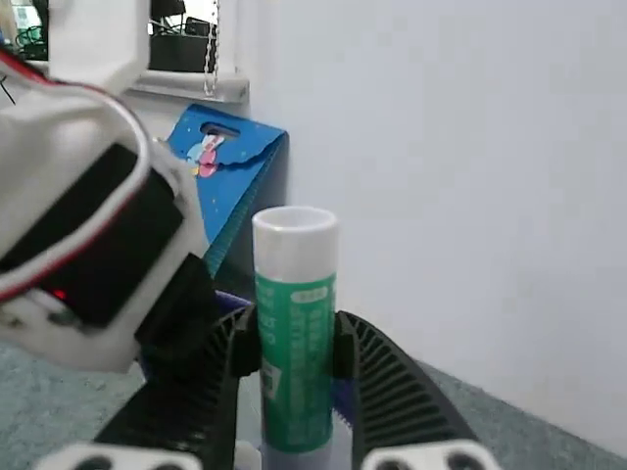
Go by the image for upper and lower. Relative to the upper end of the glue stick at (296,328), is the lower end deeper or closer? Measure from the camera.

deeper

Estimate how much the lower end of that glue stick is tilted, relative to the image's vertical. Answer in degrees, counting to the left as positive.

-1

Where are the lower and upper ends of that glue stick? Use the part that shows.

(298,468) and (294,205)

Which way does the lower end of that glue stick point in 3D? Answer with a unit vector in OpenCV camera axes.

[0.00, 0.93, 0.36]

